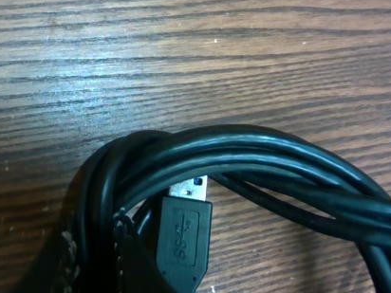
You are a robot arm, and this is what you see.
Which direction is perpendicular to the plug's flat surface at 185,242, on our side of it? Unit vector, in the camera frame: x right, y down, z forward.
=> [0.25, -0.06, -0.97]
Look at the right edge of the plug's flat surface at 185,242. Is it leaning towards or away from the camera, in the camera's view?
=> Away from the camera
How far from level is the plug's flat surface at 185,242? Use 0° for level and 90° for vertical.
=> 13 deg
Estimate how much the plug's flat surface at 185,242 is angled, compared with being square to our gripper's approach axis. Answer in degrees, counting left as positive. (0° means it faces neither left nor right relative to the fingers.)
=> 3
